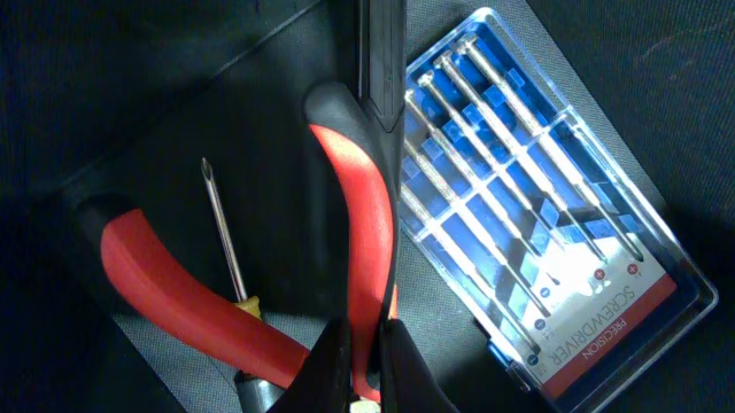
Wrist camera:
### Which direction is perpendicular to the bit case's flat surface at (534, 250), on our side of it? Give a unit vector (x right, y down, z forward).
(0.10, 0.03, -0.99)

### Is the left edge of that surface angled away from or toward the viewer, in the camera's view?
Toward.

